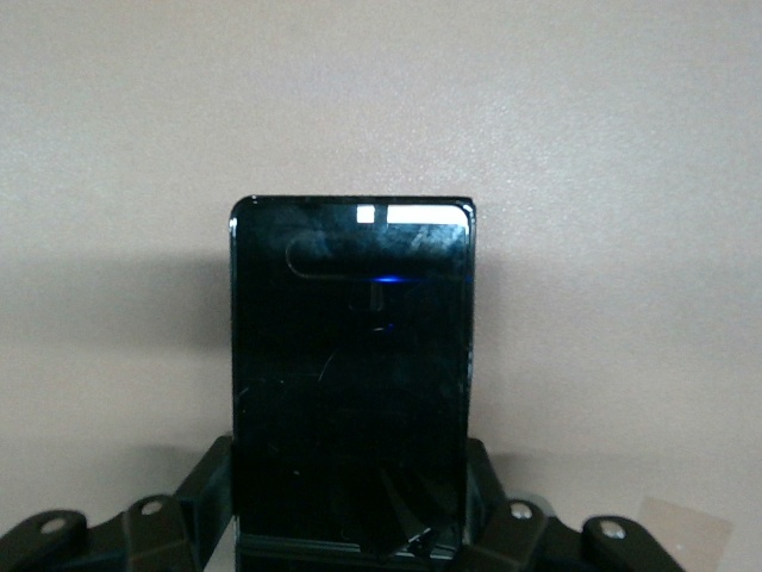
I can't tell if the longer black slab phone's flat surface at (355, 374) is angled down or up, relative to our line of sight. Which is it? down
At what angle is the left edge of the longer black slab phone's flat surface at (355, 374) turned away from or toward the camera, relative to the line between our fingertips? 4 degrees away
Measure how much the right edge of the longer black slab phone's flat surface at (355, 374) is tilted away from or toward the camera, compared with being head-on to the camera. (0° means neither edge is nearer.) 7 degrees toward
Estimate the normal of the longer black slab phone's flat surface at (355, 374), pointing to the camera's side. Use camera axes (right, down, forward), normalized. x=-0.07, y=0.09, z=-0.99
